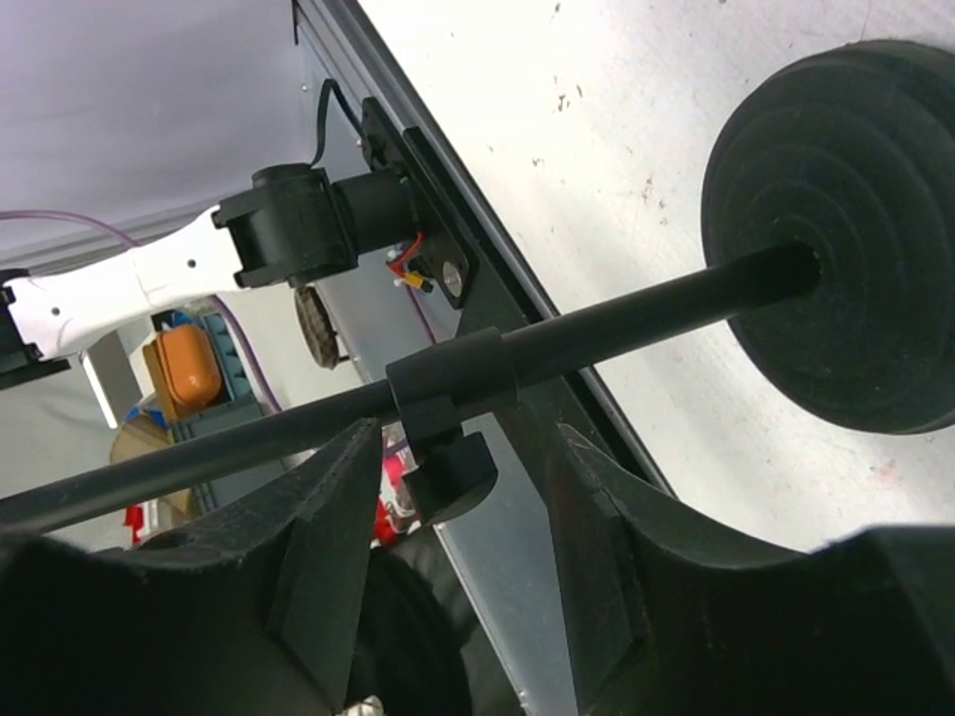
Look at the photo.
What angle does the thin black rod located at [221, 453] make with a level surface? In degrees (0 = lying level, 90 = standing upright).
73°
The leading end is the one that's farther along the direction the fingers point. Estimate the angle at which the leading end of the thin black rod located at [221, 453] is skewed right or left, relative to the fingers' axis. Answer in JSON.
{"direction": "right", "degrees": 72}
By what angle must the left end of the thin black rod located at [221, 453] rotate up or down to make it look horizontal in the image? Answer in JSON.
{"turn": "up", "degrees": 19}
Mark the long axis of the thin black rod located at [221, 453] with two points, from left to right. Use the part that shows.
[1, 527] and [392, 395]
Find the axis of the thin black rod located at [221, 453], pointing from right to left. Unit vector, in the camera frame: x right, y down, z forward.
[-0.94, 0.32, -0.09]
